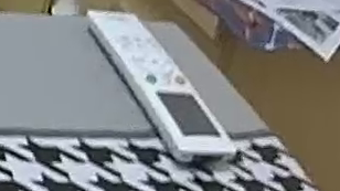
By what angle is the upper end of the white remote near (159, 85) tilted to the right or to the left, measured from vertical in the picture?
Left by 38°.
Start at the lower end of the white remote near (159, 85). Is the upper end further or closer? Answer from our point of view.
Further.
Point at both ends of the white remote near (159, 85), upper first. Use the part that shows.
(95, 6) and (219, 167)
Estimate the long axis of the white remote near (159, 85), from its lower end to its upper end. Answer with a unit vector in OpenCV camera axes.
x=-0.46, y=-0.54, z=0.70
